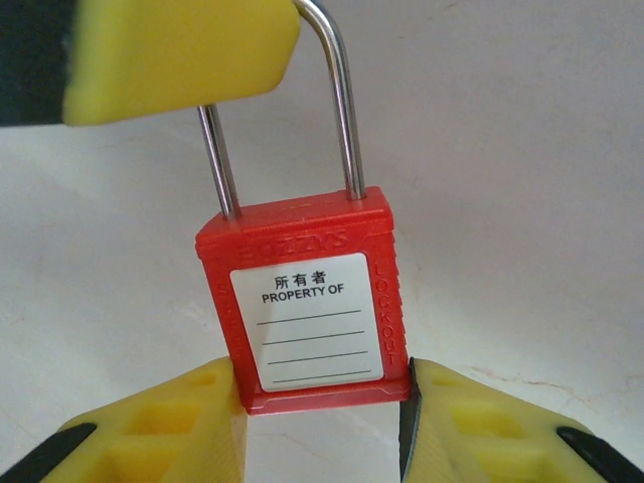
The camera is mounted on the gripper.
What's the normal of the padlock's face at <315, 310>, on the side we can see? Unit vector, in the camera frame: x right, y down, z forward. (-0.01, 0.33, -0.94)
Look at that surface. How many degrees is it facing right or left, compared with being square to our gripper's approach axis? 1° left.
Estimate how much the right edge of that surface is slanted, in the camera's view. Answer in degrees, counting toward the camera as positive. 2
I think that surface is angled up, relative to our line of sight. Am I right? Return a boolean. False
